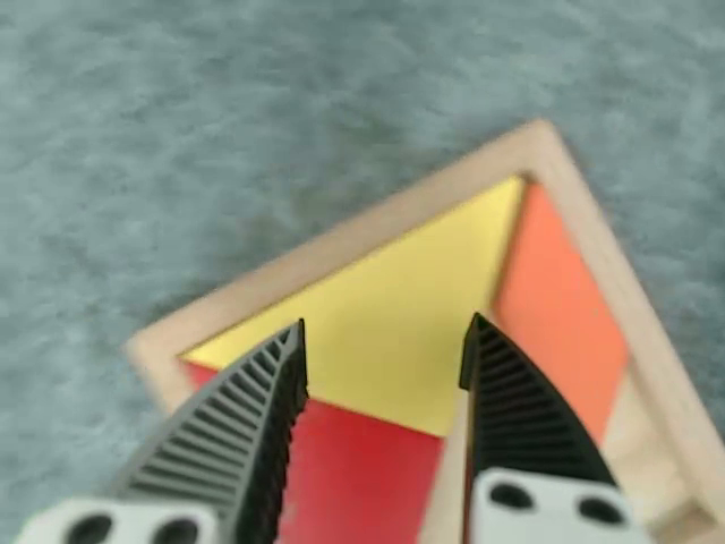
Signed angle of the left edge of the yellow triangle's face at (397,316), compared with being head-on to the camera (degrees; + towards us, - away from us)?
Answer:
5
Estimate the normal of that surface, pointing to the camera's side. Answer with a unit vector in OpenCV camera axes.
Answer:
[0.02, 0.06, -1.00]
